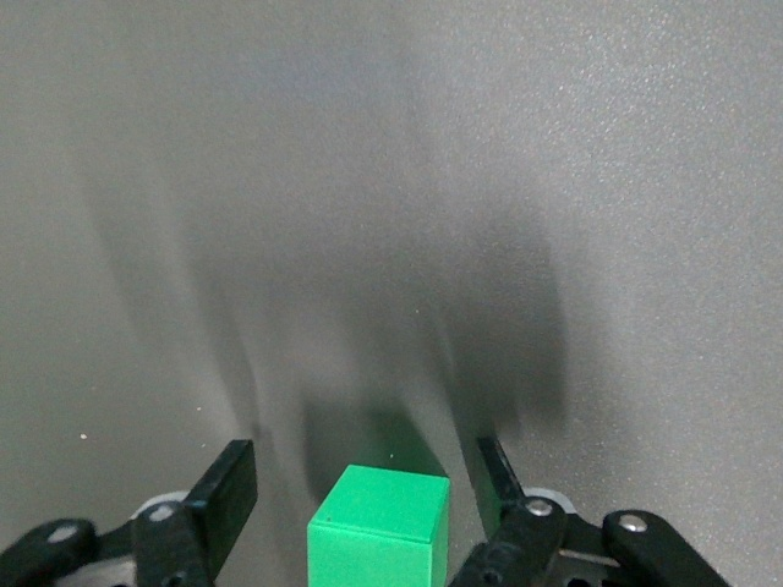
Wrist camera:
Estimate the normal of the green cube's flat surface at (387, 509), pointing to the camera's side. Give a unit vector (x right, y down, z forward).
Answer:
[0.02, -0.99, -0.12]
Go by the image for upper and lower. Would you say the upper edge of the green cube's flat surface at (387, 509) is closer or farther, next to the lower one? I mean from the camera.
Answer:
Farther
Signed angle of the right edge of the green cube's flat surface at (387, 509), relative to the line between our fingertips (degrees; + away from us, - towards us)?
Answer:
3
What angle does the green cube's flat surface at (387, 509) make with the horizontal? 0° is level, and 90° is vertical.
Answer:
90°
